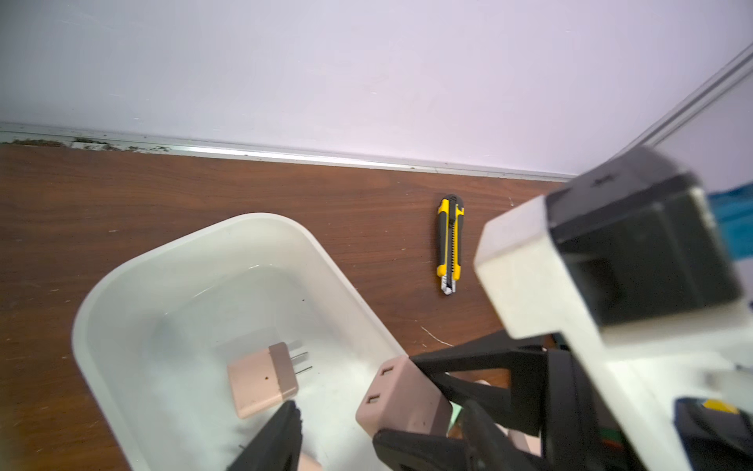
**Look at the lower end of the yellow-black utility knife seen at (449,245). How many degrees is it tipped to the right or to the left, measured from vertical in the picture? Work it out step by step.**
Ends: lower (447,295); upper (451,194)
Result: left by 3 deg

